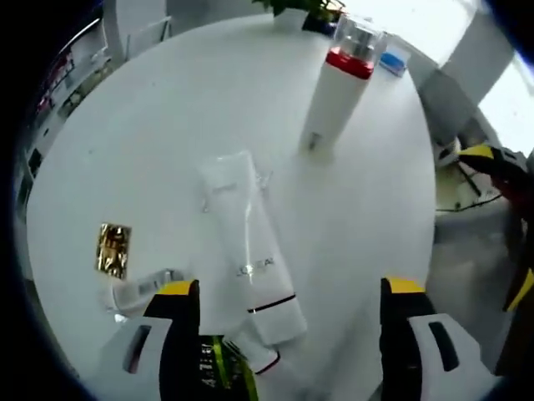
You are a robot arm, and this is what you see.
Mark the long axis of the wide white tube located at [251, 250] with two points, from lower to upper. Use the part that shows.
[288, 339] and [223, 156]
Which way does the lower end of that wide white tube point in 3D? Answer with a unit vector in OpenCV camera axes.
x=0.34, y=0.80, z=-0.50
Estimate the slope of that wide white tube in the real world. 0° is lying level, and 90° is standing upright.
10°
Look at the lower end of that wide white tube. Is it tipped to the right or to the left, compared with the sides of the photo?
right
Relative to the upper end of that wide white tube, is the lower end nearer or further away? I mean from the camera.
nearer
